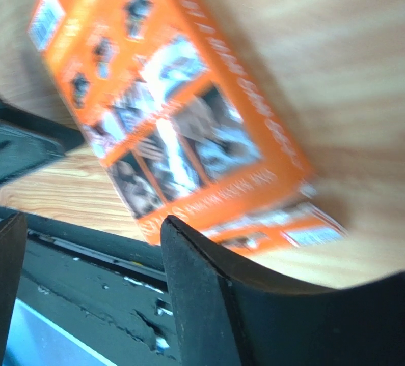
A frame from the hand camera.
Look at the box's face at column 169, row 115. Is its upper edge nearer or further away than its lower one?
Nearer
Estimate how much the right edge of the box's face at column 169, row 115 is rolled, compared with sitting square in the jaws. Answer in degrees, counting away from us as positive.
-47
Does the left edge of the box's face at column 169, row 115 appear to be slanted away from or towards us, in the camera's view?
Away
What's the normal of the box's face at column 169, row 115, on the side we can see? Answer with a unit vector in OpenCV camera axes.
x=-0.51, y=0.32, z=-0.80
